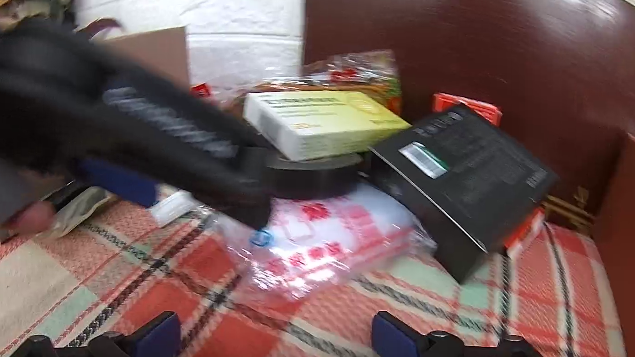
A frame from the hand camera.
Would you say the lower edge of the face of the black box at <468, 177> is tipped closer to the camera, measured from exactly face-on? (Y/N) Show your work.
Normal (right, down, forward): x=-0.10, y=-0.69, z=-0.72
Result: Y
